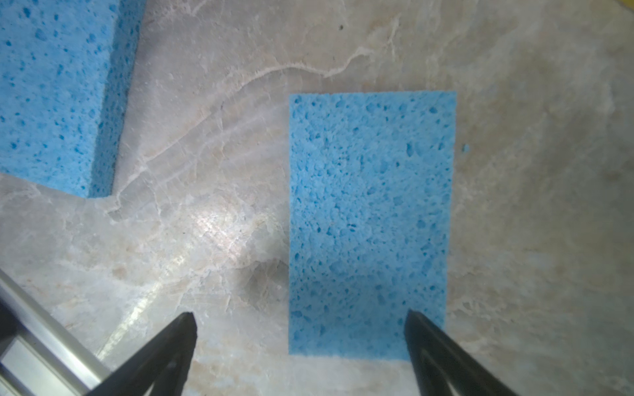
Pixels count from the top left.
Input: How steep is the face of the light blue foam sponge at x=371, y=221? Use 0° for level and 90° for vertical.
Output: 0°
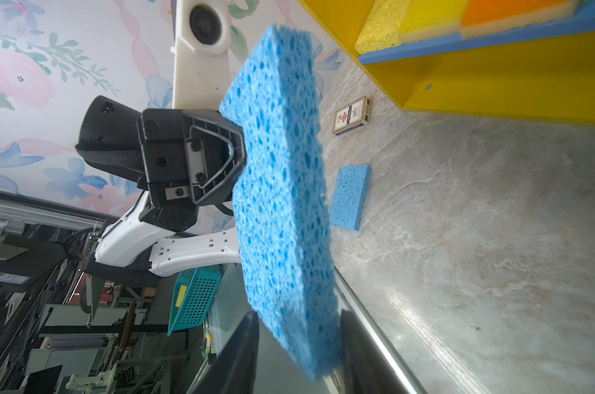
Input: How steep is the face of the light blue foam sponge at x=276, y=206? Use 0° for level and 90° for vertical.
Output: 26°
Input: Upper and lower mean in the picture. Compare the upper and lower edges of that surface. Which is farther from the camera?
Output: lower
